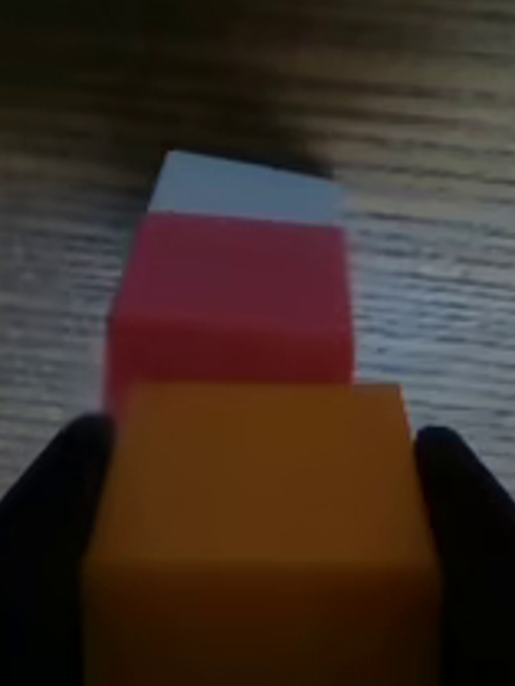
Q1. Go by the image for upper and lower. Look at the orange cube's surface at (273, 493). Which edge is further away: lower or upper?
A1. upper

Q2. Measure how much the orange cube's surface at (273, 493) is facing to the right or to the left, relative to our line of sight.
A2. right by 3 degrees

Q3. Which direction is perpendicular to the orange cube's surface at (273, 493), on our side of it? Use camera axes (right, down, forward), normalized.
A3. [0.03, -0.80, -0.60]

